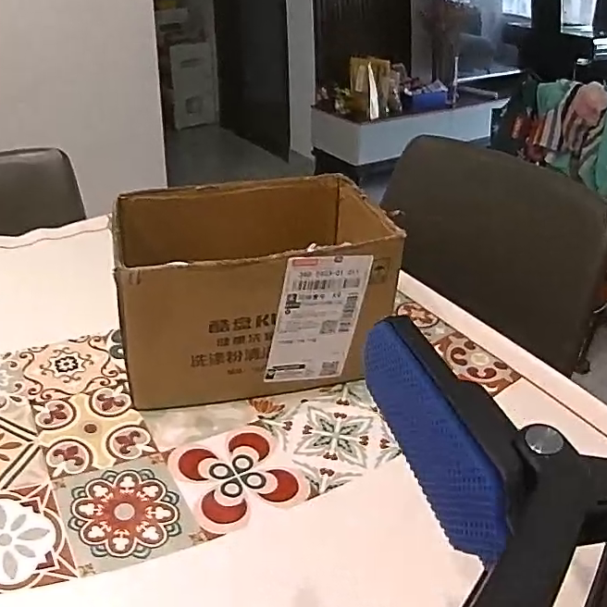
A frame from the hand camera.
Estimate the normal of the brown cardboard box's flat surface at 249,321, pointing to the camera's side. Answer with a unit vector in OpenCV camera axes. x=0.30, y=0.56, z=-0.78
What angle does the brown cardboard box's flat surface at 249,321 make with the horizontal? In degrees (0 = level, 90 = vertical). 88 deg.
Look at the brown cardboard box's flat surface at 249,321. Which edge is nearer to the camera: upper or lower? Upper.
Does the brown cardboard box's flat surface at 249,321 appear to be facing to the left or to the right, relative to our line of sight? Right.
